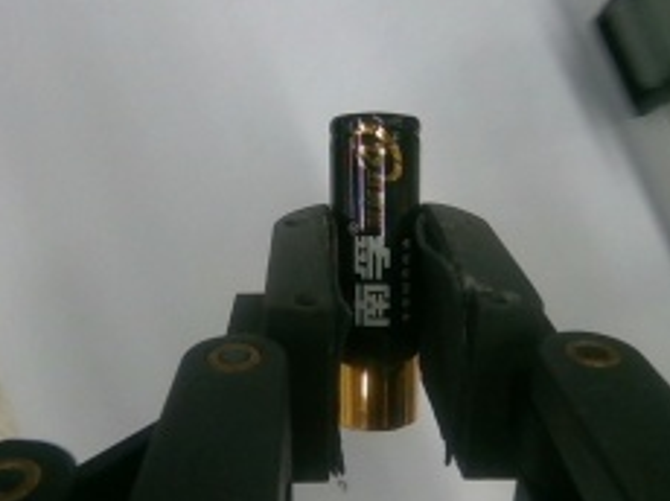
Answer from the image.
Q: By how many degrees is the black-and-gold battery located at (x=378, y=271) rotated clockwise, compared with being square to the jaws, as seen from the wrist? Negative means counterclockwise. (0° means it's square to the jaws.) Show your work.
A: Ends: upper (x=375, y=114); lower (x=381, y=429)
Axis, lower to upper (right, down, forward): [-0.02, -1.00, -0.01]
Fingers: [-0.01, -0.27, 0.96]
Result: -2
